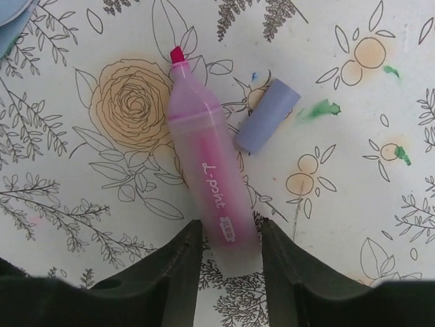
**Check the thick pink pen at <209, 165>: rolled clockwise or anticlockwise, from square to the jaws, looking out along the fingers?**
anticlockwise

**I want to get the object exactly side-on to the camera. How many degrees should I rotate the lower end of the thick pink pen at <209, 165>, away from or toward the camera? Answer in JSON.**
{"turn": "toward", "degrees": 18}

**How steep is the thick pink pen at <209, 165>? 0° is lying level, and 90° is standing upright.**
1°

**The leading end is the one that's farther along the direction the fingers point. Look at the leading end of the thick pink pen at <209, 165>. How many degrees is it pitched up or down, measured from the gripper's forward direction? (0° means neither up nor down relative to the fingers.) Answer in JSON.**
{"direction": "up", "degrees": 62}

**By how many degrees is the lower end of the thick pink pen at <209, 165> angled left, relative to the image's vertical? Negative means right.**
-17

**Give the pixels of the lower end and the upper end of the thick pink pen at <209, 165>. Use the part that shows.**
<244, 275> and <173, 48>

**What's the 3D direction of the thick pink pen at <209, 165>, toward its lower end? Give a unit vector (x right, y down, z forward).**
(0.28, 0.92, 0.27)

